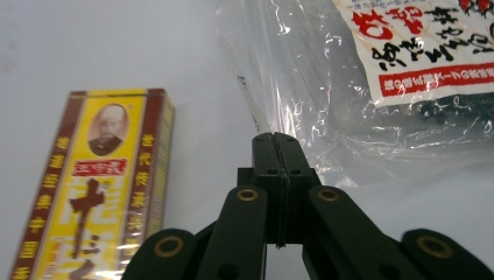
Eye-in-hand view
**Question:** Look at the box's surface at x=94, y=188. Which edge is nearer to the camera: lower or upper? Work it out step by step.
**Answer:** Normal (right, down, forward): x=-0.01, y=-0.41, z=-0.91
Result: the lower edge

